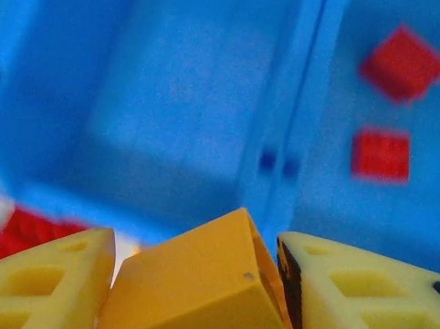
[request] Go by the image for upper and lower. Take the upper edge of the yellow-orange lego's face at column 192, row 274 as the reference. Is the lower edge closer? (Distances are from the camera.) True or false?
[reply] true
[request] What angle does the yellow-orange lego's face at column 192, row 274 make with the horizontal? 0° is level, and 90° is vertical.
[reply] 65 degrees
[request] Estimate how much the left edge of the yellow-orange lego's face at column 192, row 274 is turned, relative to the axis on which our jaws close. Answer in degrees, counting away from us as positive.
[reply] 22
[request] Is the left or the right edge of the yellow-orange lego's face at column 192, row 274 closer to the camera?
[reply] the right edge
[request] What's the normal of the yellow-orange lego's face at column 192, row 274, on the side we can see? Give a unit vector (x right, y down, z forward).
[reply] x=-0.36, y=-0.86, z=-0.36
